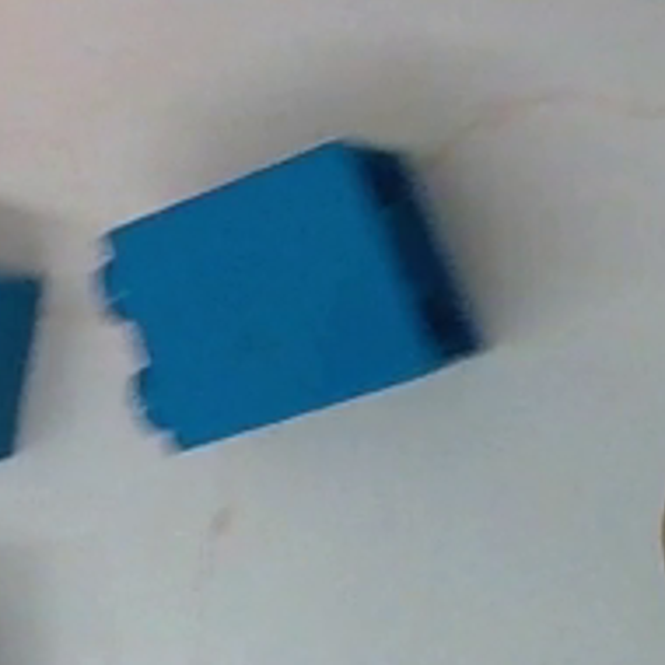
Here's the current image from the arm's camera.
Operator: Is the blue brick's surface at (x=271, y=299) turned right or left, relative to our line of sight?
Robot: left
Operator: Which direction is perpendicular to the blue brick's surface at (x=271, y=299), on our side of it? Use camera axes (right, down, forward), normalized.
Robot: [-0.28, 0.07, -0.96]
